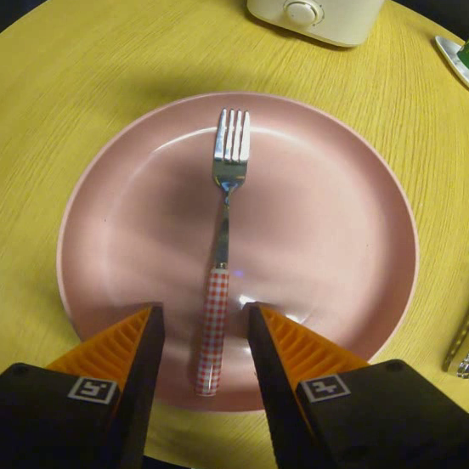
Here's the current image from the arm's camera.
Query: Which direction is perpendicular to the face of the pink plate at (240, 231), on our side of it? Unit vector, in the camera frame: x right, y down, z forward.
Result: x=0.08, y=-0.12, z=-0.99
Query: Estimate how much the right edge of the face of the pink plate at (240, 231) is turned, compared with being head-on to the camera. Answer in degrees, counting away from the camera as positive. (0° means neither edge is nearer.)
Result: 6
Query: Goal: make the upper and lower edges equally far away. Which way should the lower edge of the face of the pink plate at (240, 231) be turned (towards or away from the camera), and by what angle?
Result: turn it away from the camera by 8 degrees
